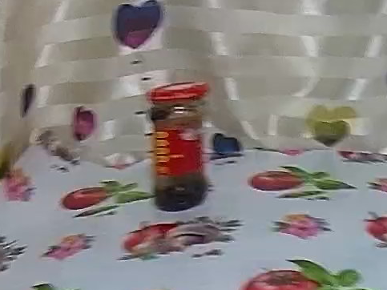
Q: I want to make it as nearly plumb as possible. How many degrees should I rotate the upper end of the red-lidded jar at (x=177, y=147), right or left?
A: turn it 2° right
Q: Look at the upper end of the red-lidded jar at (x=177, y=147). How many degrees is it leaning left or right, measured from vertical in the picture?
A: 4° left
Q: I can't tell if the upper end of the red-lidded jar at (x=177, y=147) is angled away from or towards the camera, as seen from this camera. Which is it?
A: towards the camera
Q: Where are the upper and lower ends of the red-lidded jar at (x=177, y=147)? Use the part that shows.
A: (x=175, y=84) and (x=182, y=210)
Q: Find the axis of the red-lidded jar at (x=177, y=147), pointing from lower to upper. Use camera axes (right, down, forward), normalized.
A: x=-0.10, y=-0.95, z=-0.28
